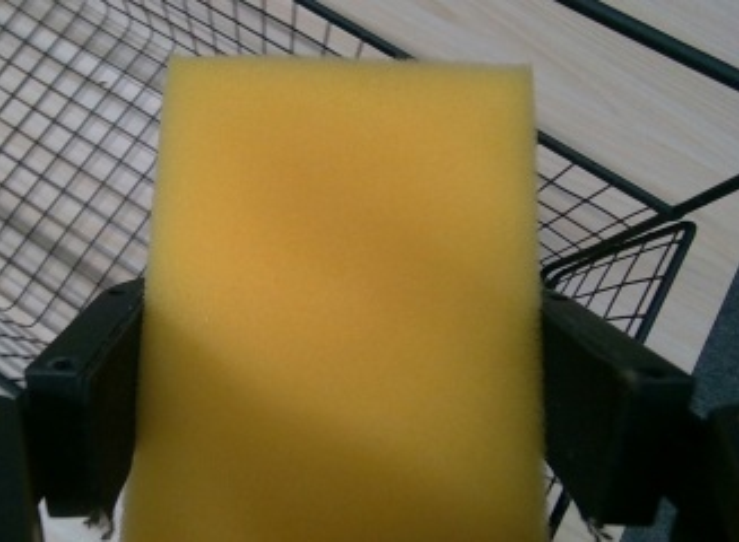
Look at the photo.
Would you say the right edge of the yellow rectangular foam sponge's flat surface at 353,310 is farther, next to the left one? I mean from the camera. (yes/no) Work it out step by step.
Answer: Normal (right, down, forward): x=0.17, y=-0.14, z=-0.98
Result: Yes
